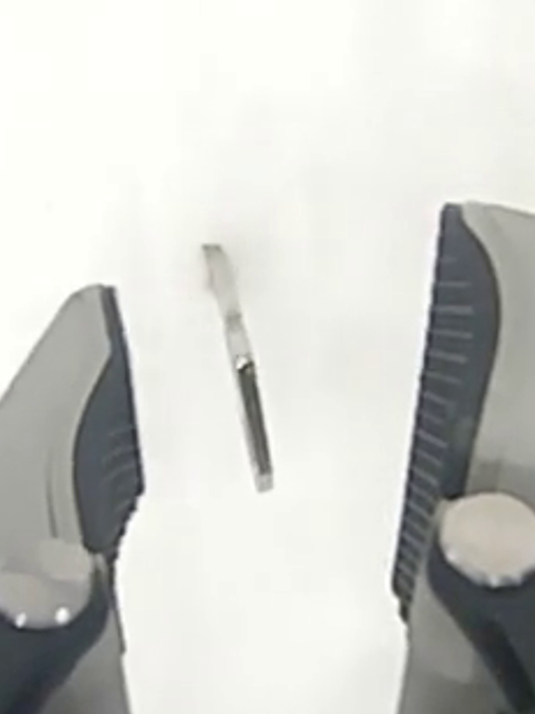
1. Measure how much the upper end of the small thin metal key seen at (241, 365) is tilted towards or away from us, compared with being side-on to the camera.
Towards us by 26°
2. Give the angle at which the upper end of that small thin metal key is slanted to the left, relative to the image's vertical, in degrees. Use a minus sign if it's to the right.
13
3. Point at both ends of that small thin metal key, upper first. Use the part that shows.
(214, 242) and (269, 489)
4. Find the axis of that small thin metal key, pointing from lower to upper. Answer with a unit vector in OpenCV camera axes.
x=-0.19, y=-0.88, z=-0.43
